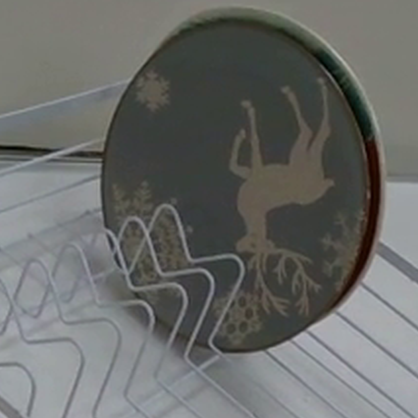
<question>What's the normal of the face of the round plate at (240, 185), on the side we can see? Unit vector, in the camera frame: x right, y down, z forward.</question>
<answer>(-0.55, 0.10, -0.83)</answer>
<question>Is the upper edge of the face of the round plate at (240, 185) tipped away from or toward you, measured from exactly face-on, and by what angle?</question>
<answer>5° toward.</answer>
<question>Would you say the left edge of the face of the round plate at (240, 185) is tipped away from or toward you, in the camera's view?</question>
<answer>Away.</answer>
